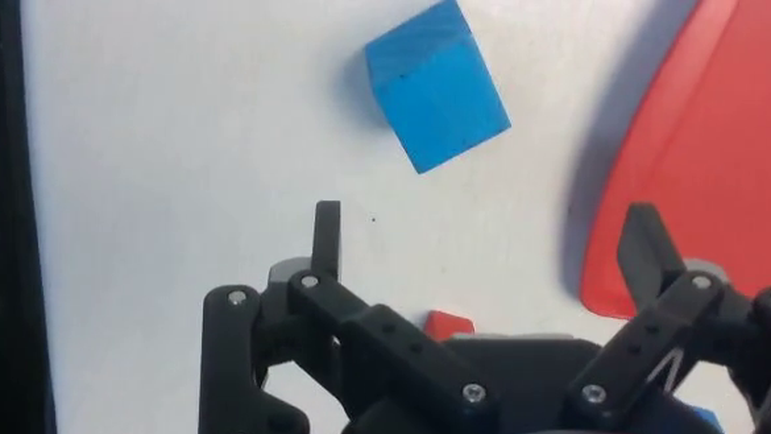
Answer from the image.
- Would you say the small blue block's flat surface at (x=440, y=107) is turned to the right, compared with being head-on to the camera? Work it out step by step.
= Normal (right, down, forward): (0.07, 0.52, -0.85)
Result: Yes
